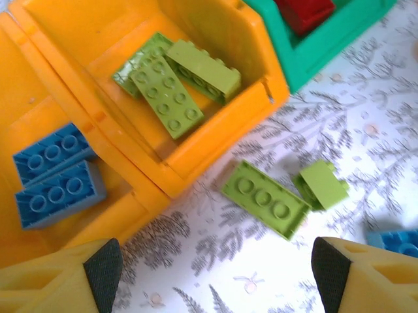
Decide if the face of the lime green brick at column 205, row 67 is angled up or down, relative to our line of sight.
up
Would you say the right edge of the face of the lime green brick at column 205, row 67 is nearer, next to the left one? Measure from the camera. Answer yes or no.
yes
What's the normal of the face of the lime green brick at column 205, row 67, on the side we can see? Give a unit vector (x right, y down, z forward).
x=-0.13, y=-0.24, z=-0.96
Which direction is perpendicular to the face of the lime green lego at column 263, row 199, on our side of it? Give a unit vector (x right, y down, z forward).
x=-0.12, y=-0.24, z=-0.96
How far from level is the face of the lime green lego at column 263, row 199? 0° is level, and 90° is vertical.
1 deg
